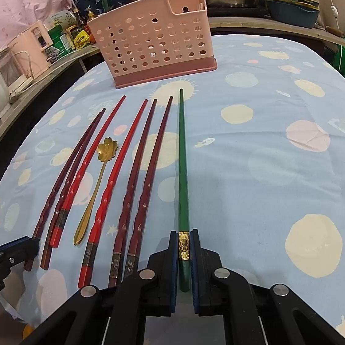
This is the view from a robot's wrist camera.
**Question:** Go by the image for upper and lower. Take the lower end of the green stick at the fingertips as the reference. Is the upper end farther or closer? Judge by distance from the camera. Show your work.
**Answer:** Ends: upper [181, 88]; lower [185, 291]
Axis, lower to upper (right, down, forward): [0.02, -0.75, 0.66]
Result: farther

